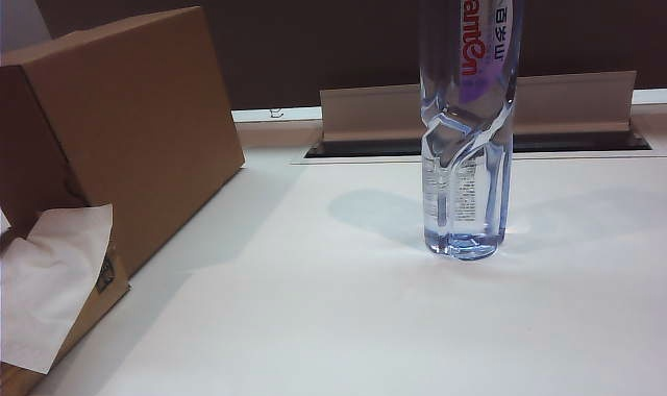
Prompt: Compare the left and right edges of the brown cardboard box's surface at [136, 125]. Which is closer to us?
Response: Left.

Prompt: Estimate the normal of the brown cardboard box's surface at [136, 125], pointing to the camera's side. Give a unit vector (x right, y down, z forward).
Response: (0.95, 0.01, -0.30)

